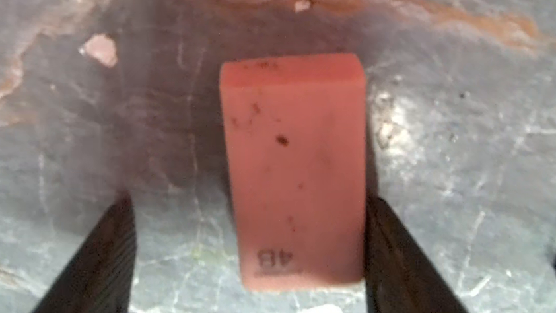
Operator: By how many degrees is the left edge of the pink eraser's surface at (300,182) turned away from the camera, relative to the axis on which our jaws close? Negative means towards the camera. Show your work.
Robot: Normal (right, down, forward): (0.08, 0.62, -0.78)
Line between the fingertips: (1.00, -0.02, 0.06)
Result: -1
